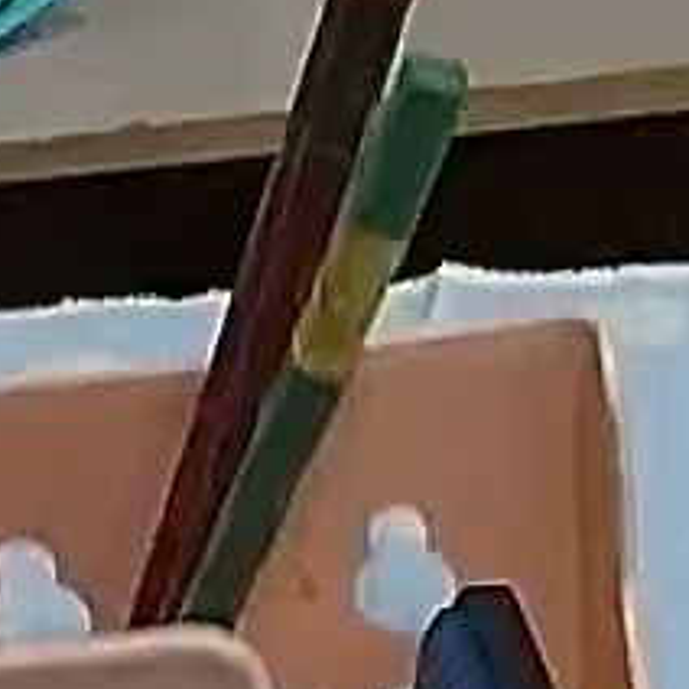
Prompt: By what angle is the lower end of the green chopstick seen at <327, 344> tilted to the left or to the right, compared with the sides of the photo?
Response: To the left by 23 degrees

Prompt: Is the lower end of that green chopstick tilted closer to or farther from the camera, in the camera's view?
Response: Farther from the camera

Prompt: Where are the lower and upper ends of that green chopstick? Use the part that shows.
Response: <203, 629> and <446, 56>

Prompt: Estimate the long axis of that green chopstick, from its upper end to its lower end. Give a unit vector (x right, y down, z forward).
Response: x=-0.33, y=0.77, z=0.54

